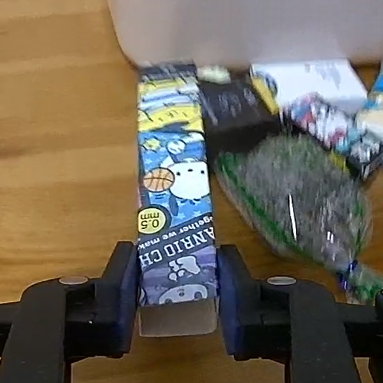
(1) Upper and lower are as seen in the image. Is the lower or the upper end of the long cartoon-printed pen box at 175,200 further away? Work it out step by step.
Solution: Ends: lower 181,335; upper 170,63
Axis, upper to lower (right, down, forward): [0.05, 0.75, -0.66]
Result: The upper end
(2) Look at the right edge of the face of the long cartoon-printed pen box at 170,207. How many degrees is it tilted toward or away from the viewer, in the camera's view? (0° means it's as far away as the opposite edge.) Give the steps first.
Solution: Normal (right, down, forward): [-0.03, -0.66, -0.75]
Result: Toward the viewer by 4°
